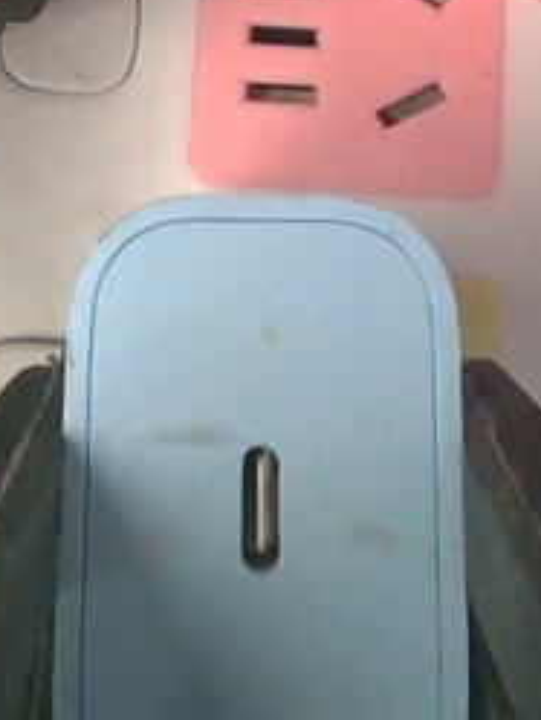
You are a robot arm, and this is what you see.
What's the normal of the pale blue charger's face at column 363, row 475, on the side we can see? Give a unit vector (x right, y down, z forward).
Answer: (0.02, 0.00, -1.00)
